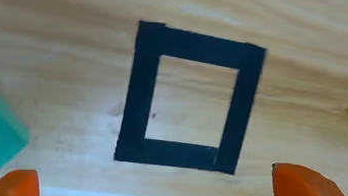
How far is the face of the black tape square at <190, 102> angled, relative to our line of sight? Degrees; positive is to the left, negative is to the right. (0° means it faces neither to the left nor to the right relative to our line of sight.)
-20
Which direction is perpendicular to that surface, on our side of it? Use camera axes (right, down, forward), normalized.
(0.30, 0.12, -0.95)
